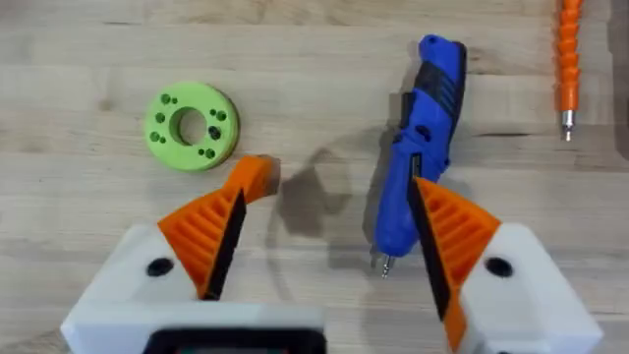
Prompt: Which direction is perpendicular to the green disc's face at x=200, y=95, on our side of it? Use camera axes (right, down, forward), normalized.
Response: [-0.06, 0.04, -1.00]

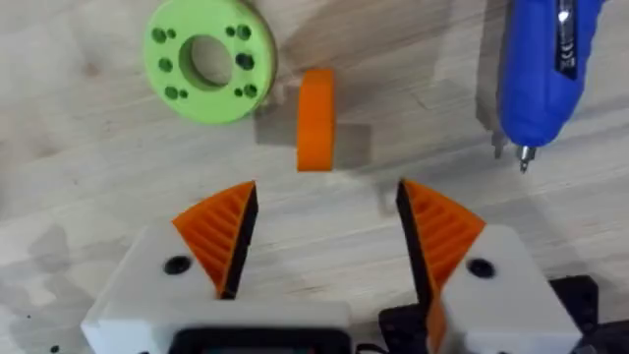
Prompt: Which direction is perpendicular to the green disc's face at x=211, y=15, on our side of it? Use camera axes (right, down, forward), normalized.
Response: [-0.07, 0.47, -0.88]

